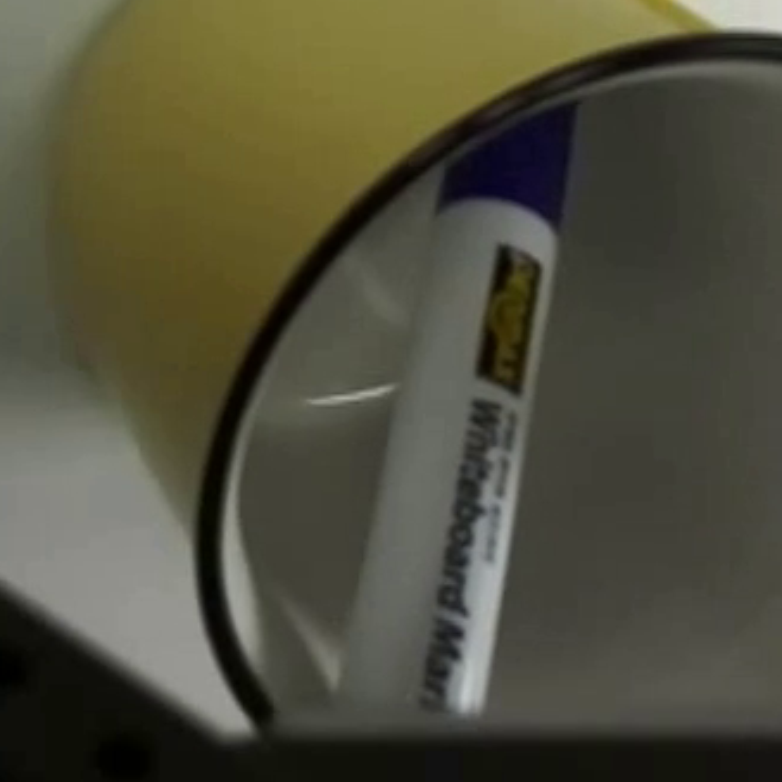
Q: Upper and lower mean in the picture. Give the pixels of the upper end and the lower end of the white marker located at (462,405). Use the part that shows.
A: (519,100) and (403,723)
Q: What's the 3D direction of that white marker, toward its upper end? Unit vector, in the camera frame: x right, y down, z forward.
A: (0.19, -0.86, 0.47)
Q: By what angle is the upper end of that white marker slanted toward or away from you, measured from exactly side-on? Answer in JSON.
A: {"direction": "away", "degrees": 29}
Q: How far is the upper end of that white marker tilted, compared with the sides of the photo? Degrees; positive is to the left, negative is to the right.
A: -10
